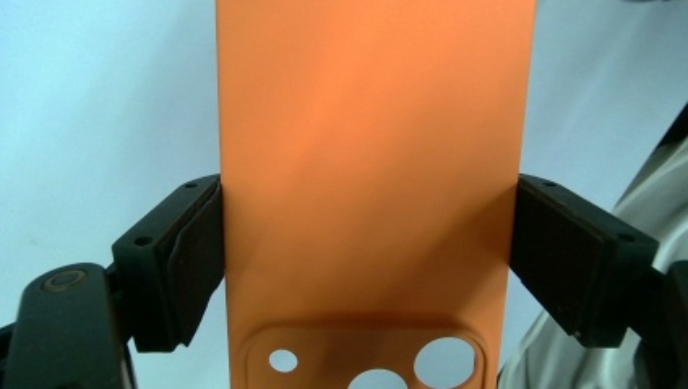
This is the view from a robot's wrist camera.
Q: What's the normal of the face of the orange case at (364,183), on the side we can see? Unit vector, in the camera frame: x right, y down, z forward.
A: x=0.03, y=0.16, z=-0.99
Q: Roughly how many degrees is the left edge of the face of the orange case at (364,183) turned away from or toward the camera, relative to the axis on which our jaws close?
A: toward the camera by 2°
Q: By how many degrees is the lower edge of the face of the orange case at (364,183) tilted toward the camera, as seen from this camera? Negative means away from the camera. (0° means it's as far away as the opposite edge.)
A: -8
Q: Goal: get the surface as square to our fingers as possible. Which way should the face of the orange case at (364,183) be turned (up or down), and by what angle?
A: turn it down by 8°
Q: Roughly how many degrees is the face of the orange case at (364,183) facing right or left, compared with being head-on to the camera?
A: right by 5°
